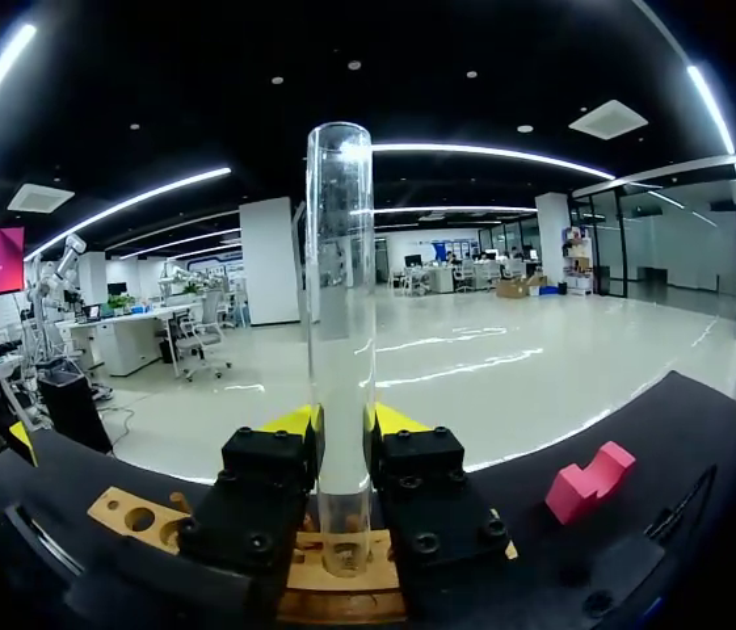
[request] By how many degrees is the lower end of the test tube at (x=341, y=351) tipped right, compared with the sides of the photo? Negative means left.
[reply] 1
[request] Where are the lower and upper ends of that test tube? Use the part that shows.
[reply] (x=348, y=576) and (x=340, y=122)
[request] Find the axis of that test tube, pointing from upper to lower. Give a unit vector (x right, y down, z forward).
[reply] x=0.01, y=1.00, z=0.05
